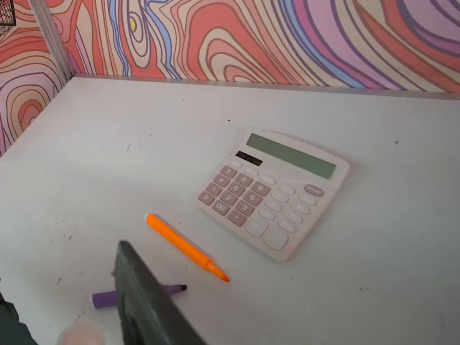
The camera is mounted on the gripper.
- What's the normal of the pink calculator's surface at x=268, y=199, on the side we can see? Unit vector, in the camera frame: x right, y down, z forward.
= [-0.13, -0.55, -0.82]
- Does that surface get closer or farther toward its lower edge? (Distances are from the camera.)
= Closer.
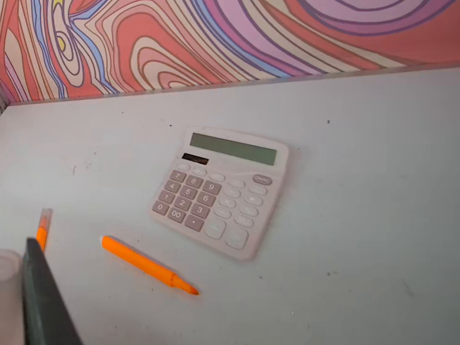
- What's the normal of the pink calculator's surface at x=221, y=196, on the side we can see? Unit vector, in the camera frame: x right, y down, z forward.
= [-0.18, -0.57, -0.80]
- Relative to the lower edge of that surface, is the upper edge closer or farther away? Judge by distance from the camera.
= Farther away.
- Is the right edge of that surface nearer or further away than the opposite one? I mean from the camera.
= Nearer.
